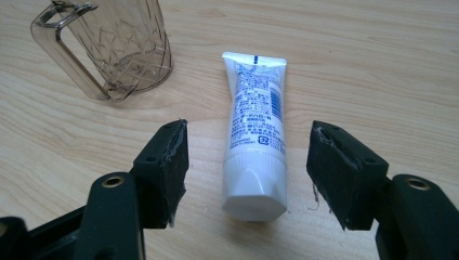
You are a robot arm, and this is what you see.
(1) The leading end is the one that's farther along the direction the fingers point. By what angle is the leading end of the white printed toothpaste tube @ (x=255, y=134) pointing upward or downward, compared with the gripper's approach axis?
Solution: Up by 31°.
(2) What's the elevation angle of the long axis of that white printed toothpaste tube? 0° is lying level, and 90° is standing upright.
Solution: 4°.
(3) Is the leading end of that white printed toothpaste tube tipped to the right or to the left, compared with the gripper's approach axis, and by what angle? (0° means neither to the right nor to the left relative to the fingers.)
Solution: Right by 3°.
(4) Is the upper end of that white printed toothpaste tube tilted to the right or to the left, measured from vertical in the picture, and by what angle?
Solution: Left by 2°.
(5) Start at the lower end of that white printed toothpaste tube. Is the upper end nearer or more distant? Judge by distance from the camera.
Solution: More distant.
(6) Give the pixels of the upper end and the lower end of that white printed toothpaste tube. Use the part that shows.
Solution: (x=252, y=50) and (x=258, y=220)
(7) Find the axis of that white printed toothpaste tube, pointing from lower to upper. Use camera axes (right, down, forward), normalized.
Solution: (0.05, -0.75, 0.66)
